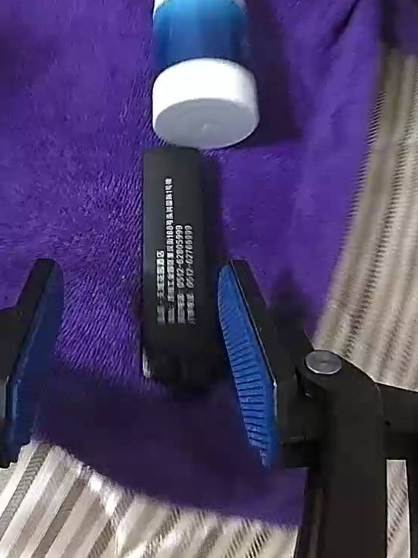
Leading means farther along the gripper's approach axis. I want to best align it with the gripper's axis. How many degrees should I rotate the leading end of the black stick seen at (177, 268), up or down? Turn it down by 48°
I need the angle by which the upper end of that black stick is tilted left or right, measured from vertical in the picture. Left by 3°
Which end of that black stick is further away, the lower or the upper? Upper
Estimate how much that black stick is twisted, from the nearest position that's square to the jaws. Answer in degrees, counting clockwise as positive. -2
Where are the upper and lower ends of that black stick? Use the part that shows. (170, 144) and (183, 392)
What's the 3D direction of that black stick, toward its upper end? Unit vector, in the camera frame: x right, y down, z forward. x=-0.07, y=-0.98, z=0.19
